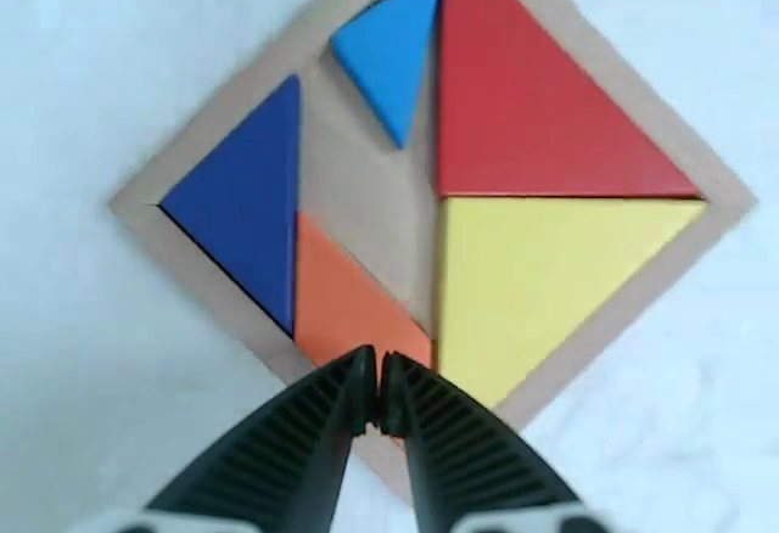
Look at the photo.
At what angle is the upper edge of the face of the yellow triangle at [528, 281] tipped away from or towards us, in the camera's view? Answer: towards by 2 degrees
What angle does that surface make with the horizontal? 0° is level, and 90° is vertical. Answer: 1 degree
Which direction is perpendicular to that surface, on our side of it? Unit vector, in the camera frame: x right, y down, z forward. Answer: (0.03, 0.00, -1.00)
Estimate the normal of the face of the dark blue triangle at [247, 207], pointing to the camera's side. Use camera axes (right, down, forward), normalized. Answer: (0.02, -0.01, -1.00)
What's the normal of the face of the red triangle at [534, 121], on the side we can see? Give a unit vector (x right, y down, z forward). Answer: (0.04, -0.02, -1.00)
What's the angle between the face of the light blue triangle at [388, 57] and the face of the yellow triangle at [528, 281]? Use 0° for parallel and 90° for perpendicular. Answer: 3 degrees
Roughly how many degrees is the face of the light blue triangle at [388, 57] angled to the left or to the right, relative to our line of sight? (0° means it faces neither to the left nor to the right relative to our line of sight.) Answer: left by 2 degrees
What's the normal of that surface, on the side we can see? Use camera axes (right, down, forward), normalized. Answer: (-0.03, 0.01, -1.00)
